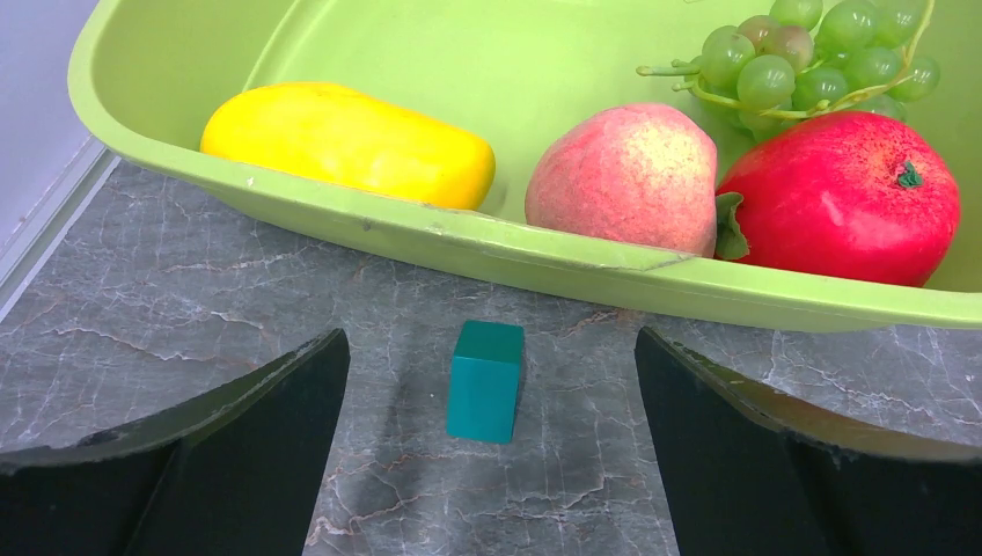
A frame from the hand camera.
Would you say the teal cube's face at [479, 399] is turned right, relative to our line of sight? no
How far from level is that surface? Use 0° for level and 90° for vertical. 42 deg
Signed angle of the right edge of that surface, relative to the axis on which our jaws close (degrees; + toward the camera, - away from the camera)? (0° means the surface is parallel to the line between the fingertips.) 8
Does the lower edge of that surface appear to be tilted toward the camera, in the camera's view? no
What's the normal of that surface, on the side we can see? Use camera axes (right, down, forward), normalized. x=-0.14, y=0.28, z=-0.95
